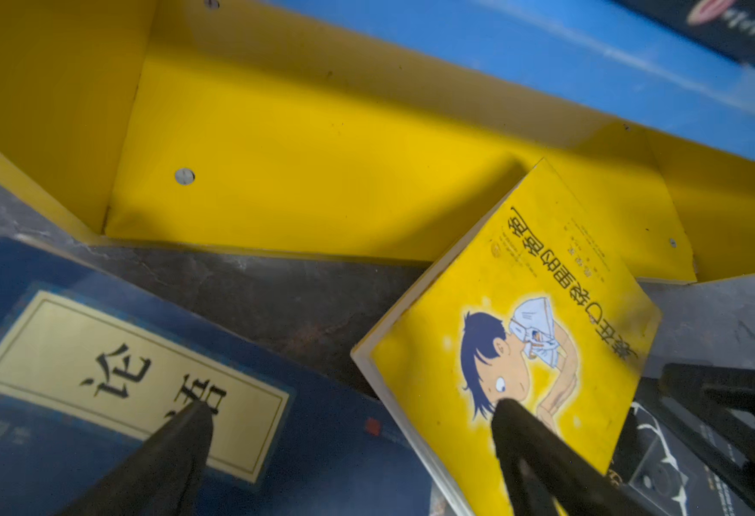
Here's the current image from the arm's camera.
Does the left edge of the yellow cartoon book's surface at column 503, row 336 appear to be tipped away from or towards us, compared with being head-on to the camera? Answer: Towards
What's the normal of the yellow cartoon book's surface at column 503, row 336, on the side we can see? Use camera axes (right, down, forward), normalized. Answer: [0.47, -0.25, -0.84]
